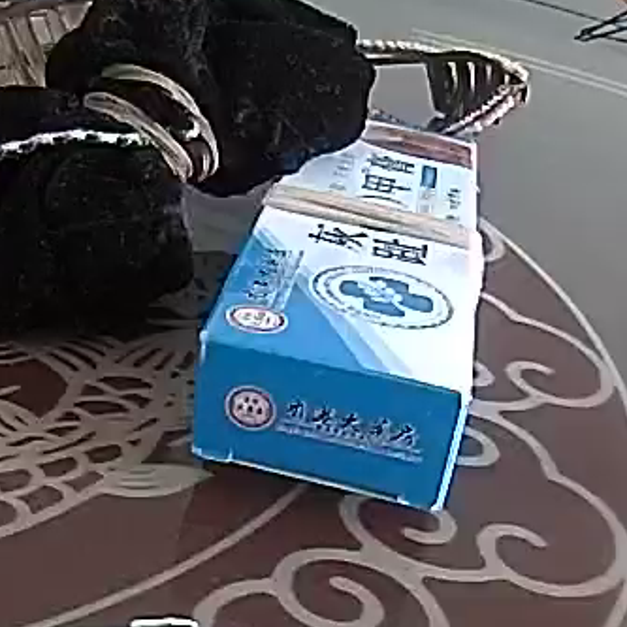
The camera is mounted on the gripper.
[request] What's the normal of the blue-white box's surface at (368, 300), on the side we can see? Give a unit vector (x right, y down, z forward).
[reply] [0.15, -0.89, -0.43]
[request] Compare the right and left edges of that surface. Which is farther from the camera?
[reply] Right
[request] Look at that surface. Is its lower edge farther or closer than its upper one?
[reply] Closer
